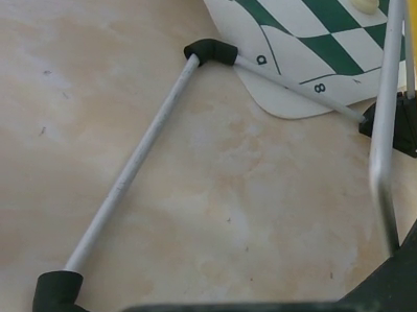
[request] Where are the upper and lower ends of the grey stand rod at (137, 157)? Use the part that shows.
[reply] (197, 56) and (69, 271)
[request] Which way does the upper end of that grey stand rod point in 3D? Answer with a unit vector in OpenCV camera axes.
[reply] x=0.29, y=-0.71, z=0.64
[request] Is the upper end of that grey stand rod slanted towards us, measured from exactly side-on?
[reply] no
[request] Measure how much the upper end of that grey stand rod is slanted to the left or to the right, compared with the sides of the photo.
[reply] 31 deg to the right
